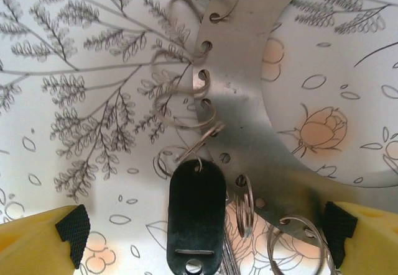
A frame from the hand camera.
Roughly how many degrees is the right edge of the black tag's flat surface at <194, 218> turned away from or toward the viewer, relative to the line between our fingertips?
toward the viewer by 2°
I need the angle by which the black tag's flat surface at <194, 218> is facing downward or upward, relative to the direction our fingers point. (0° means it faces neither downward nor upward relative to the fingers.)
upward by 25°
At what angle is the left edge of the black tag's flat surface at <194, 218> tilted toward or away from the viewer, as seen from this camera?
away from the viewer by 4°
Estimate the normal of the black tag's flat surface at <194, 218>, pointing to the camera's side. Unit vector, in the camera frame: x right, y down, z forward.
x=-0.05, y=0.06, z=-1.00
